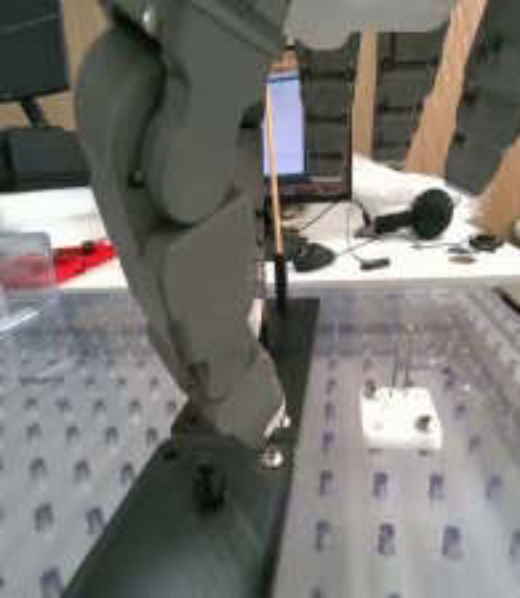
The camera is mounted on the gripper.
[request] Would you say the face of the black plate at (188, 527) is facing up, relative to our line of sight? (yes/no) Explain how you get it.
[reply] Normal (right, down, forward): [-0.07, -0.96, -0.28]
Result: yes
